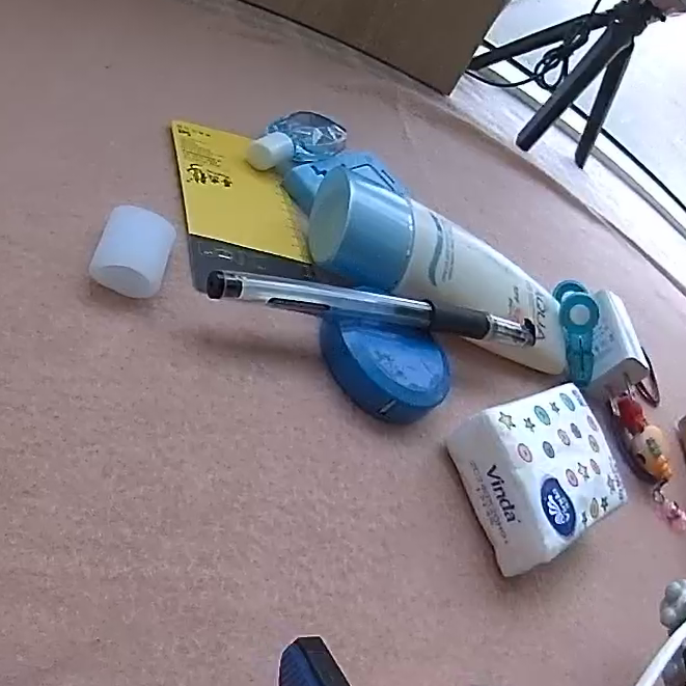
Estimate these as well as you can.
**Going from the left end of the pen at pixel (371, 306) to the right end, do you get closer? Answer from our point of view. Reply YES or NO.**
NO

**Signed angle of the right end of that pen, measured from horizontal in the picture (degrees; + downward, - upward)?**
9

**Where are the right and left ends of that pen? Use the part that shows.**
(535, 337) and (205, 284)

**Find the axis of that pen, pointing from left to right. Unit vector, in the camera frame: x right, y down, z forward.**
(0.80, 0.08, 0.59)

